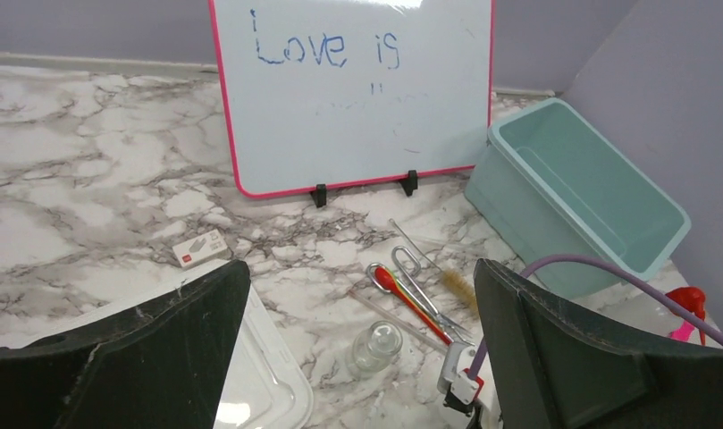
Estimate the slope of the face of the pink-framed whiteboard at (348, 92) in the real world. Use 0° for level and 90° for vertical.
47 deg.

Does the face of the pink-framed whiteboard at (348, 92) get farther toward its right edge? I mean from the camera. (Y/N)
Y

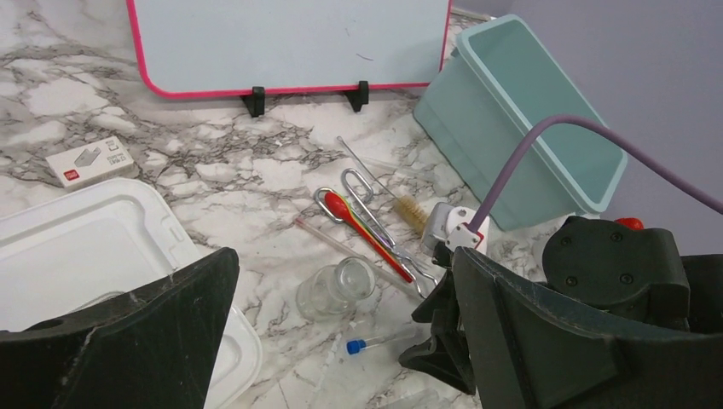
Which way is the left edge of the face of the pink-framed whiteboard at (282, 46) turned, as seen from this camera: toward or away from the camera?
Toward the camera.

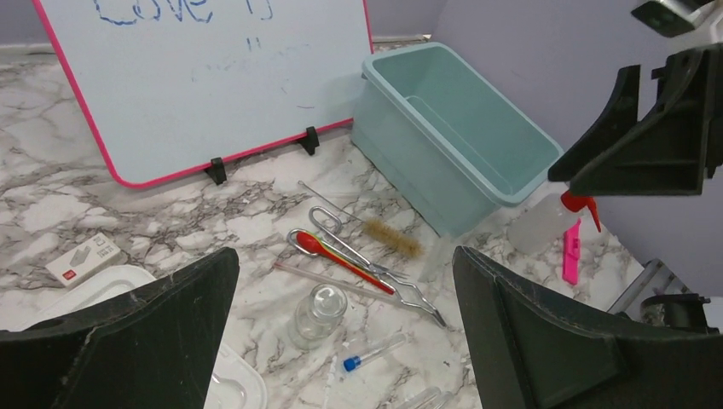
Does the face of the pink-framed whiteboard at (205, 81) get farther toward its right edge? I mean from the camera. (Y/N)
Y

